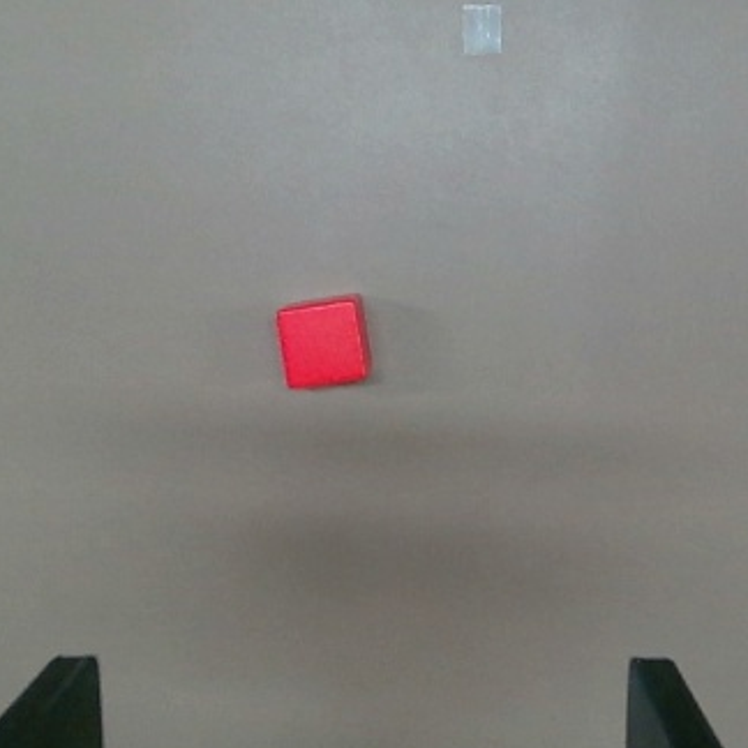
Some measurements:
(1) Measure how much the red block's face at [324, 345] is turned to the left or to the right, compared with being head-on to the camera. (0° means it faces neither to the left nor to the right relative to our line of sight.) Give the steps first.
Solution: Normal (right, down, forward): (-0.08, 0.16, -0.98)
Result: To the left by 8 degrees.
